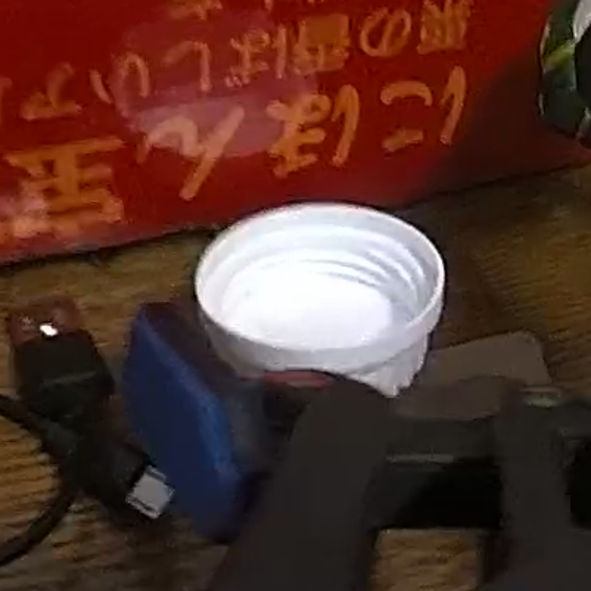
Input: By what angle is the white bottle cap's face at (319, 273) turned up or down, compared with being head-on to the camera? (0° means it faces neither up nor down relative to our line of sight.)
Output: Up by 48 degrees.
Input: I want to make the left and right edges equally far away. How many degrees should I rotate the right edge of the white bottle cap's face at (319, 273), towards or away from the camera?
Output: Turn it towards the camera by 6 degrees.
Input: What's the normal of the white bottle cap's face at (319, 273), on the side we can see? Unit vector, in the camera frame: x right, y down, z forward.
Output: x=0.06, y=-0.73, z=-0.68
